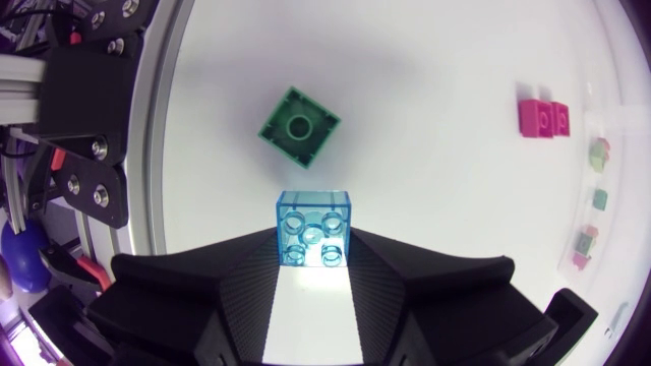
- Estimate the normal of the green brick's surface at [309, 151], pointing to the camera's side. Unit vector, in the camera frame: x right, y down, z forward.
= x=0.03, y=0.18, z=-0.98
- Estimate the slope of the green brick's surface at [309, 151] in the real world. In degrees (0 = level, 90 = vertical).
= 1 deg
